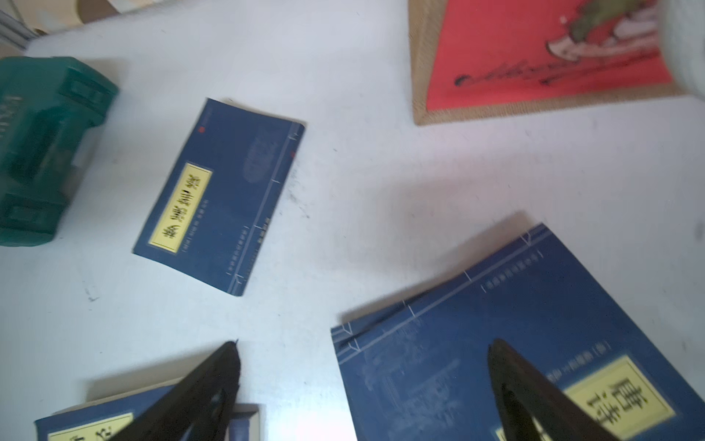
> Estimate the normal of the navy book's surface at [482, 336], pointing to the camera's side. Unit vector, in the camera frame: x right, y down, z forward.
[-0.28, -0.28, -0.92]
